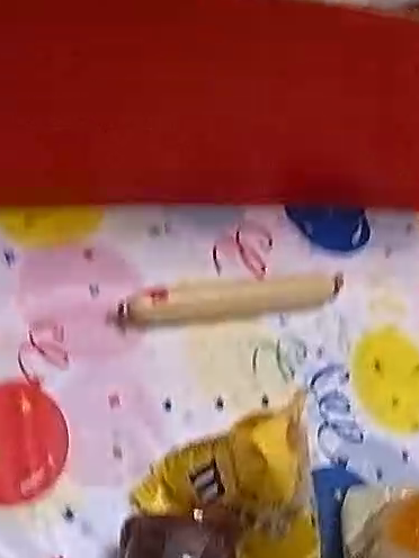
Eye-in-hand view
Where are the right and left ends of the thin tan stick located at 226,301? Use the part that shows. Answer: 341,289 and 110,314
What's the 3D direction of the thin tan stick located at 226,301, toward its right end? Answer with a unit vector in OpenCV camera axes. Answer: (0.89, -0.09, 0.44)
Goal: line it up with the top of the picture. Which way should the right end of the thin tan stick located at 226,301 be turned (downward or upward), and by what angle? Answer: Turn it 6 deg down.
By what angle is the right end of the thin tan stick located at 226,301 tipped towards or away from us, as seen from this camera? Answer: 28 deg away.
